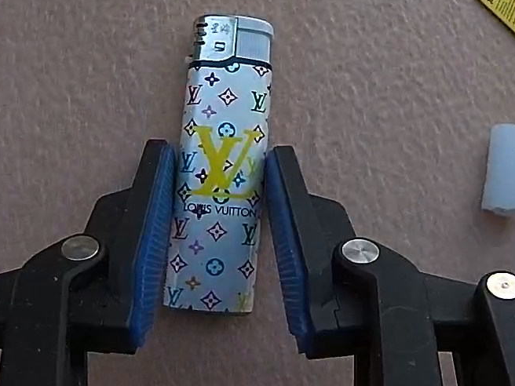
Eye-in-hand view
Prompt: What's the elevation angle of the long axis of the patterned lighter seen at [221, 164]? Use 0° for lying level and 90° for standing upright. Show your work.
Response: Ends: upper [234, 16]; lower [208, 311]
Axis, lower to upper (right, down, forward): [0.06, -0.99, 0.10]
Up: [0.22, -0.09, -0.97]
Result: 0°

